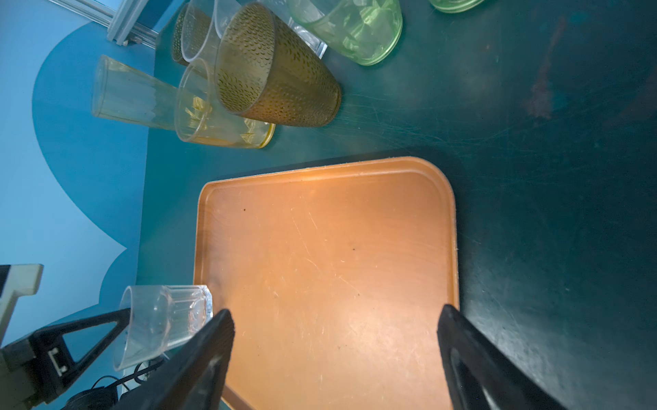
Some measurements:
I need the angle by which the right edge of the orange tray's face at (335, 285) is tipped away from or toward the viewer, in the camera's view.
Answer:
37 degrees toward the viewer.
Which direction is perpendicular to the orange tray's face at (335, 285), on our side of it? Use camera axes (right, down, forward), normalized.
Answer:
(-0.61, -0.04, -0.79)
